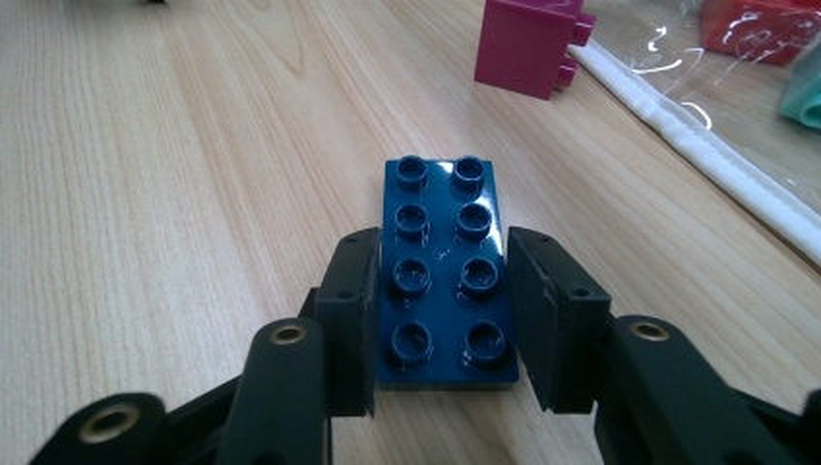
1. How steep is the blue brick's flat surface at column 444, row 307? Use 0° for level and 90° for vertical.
1 deg
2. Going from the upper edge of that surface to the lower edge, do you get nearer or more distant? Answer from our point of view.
Nearer
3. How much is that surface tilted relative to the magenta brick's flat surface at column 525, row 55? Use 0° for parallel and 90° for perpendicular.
90 deg
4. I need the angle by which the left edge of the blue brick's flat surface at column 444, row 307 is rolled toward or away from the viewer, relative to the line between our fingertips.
Away from the viewer by 2 deg
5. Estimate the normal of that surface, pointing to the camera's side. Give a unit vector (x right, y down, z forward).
(-0.02, -0.53, -0.85)
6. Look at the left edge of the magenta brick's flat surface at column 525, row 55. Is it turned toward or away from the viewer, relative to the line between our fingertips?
Away from the viewer
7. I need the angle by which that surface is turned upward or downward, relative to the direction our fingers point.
Downward by 40 deg
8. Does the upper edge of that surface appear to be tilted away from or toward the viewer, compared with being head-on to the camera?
Toward the viewer
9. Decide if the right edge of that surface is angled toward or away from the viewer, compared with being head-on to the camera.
Toward the viewer
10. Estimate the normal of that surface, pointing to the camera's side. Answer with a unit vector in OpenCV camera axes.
(-0.37, 0.79, -0.50)
